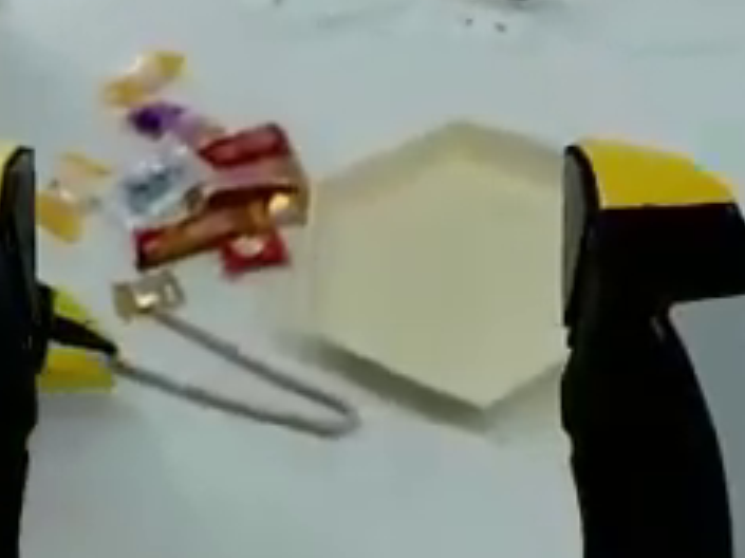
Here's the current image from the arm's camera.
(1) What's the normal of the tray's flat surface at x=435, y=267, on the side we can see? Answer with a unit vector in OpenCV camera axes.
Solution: (-0.07, -0.56, -0.82)
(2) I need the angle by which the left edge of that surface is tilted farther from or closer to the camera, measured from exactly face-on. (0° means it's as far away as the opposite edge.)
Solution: farther from the camera by 1 deg
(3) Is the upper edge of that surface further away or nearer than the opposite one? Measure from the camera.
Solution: further away
